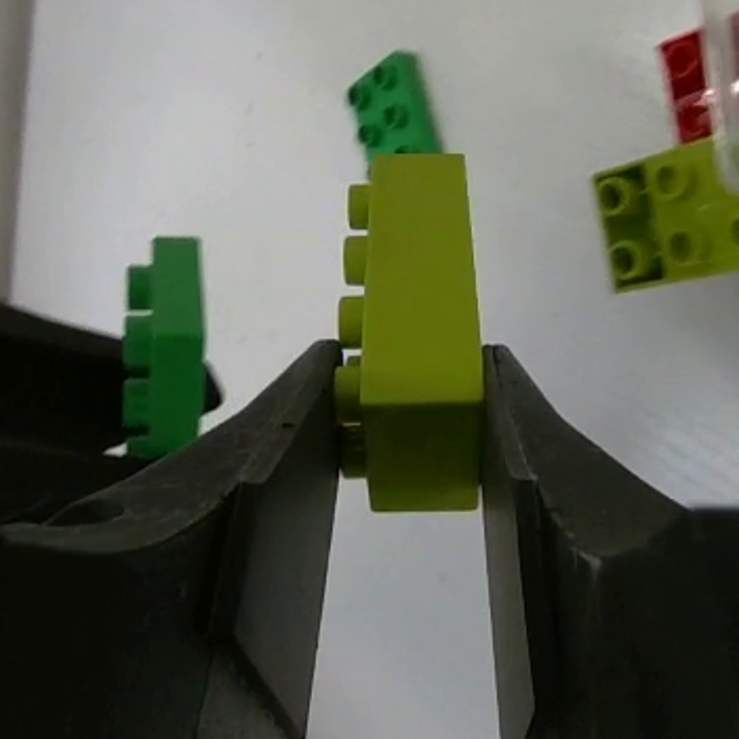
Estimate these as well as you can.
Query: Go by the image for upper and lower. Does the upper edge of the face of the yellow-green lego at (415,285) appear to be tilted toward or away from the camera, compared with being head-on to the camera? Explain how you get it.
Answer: Normal (right, down, forward): [-0.02, -0.61, -0.79]
Result: away
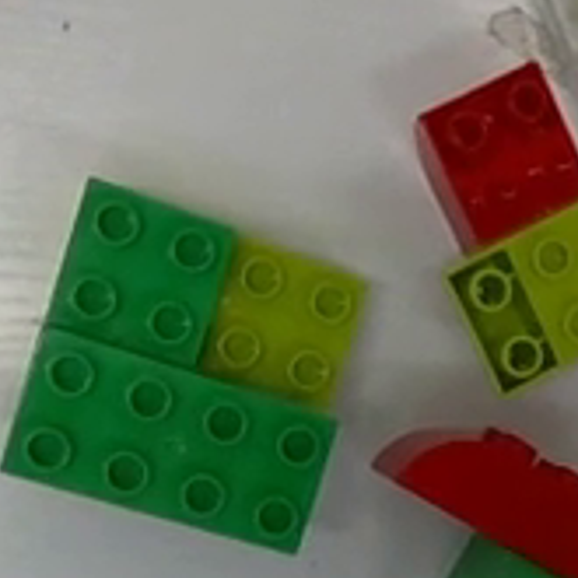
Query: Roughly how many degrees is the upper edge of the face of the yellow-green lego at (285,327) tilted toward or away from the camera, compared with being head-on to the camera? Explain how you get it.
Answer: Normal (right, down, forward): [0.20, -0.03, -0.98]
Result: 0°
